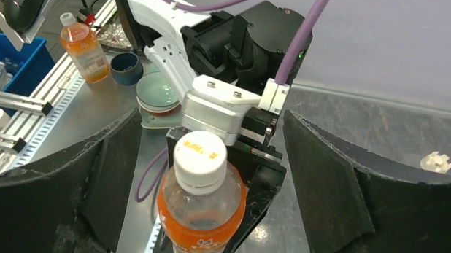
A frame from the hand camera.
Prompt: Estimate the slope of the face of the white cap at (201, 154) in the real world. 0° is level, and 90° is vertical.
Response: 4 degrees

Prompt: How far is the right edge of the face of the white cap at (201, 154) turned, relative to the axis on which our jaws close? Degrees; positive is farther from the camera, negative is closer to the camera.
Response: 0

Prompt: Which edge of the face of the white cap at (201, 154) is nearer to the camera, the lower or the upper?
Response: lower

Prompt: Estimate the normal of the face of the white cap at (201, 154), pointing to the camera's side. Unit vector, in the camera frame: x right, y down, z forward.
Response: [0.02, -0.56, -0.83]

